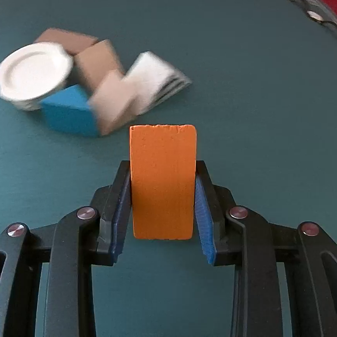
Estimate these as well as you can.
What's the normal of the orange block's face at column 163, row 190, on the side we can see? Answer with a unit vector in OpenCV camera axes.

[0.03, 0.33, -0.94]

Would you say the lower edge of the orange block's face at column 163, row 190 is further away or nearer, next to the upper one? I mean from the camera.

Further away

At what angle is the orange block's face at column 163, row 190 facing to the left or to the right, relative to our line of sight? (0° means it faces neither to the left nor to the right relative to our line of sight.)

To the right by 1 degree

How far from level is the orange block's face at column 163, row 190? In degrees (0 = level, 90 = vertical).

44 degrees

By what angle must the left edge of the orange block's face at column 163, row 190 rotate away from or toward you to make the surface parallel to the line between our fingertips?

Turn it away from me by 1 degree

